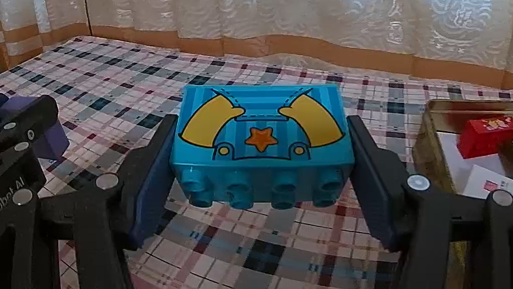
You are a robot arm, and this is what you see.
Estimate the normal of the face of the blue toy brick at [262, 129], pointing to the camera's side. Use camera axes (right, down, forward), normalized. x=-0.04, y=-0.55, z=-0.83
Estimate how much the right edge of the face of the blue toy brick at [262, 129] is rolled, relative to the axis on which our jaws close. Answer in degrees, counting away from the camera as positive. -2
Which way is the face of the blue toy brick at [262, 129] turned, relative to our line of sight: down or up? Up.
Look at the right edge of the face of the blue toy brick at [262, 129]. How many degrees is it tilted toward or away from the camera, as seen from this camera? 1 deg toward.
